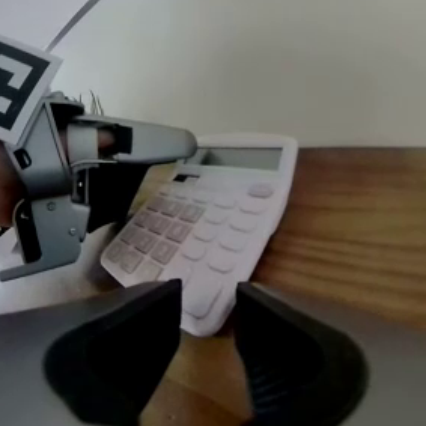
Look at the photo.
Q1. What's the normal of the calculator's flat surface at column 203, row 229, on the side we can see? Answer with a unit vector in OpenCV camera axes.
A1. [-0.39, -0.53, -0.75]

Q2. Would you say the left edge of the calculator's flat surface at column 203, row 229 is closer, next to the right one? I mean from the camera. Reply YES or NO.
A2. NO

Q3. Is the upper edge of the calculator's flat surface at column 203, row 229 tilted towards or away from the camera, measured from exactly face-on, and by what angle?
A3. 32° away

